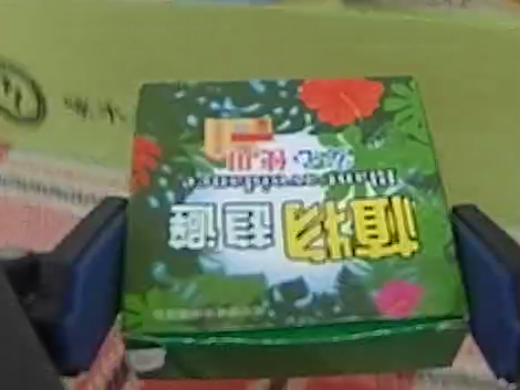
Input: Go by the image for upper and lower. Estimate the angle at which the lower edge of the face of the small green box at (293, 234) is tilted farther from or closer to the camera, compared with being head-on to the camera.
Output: closer by 33°
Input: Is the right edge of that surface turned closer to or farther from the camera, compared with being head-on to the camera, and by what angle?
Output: closer by 1°
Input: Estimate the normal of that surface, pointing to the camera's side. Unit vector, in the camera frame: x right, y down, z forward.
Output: x=-0.05, y=-0.58, z=-0.81
